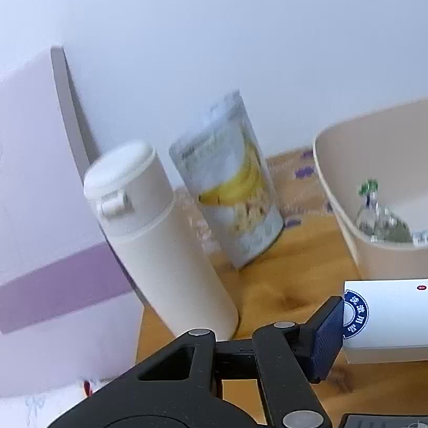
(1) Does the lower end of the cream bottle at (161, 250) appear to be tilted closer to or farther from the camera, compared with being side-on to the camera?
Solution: farther from the camera
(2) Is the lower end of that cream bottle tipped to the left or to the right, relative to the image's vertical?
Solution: to the right
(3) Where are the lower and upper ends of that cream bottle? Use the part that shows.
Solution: (223, 344) and (110, 150)
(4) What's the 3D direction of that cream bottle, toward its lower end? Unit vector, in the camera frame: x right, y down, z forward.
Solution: x=0.37, y=0.78, z=0.49
